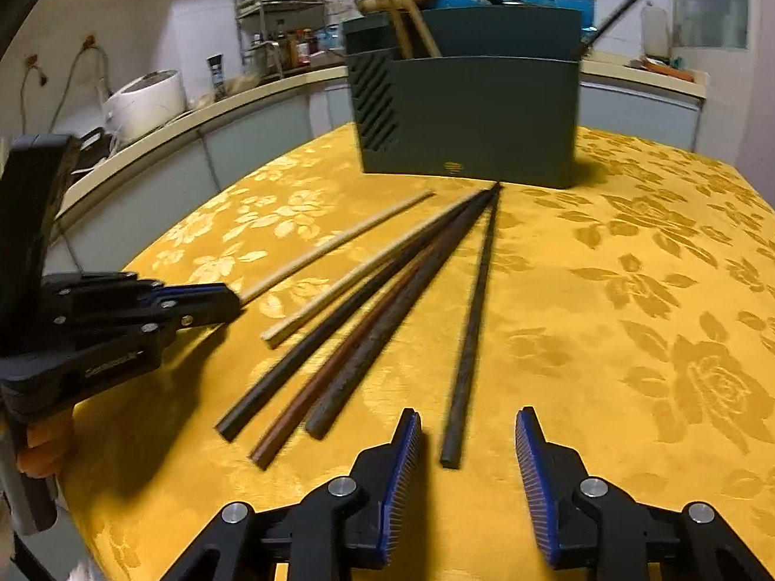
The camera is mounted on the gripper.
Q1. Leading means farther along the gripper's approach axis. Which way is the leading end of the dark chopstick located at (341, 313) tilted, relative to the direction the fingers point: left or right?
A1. right

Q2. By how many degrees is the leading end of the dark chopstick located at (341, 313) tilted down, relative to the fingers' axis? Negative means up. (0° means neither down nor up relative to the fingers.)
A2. -30

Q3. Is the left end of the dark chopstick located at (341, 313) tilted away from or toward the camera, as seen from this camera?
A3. toward

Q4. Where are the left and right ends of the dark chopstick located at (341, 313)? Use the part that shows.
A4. (222, 437) and (473, 200)

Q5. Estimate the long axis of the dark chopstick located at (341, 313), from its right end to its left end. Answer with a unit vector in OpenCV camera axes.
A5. (-0.59, 0.56, -0.58)

